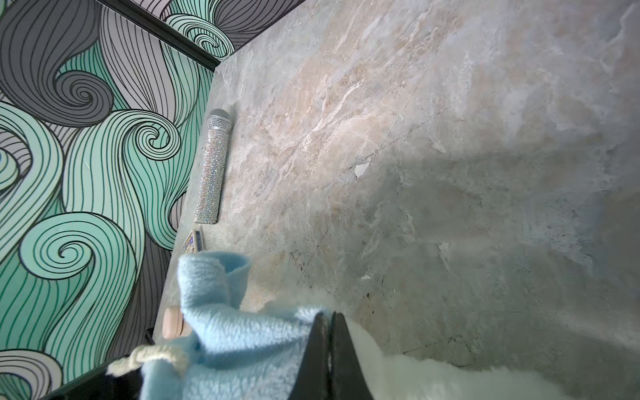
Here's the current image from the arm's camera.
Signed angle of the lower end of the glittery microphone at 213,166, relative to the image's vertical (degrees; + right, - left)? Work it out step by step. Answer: Ends: lower 205,223; upper 221,109
Result: -8
